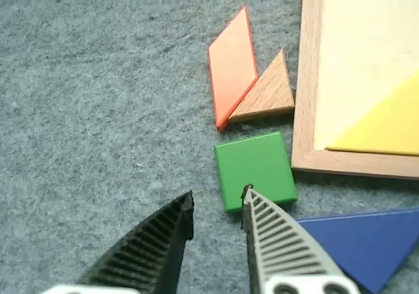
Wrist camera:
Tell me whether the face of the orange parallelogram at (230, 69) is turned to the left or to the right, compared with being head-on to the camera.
To the left.
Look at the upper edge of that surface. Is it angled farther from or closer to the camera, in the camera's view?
Farther from the camera.
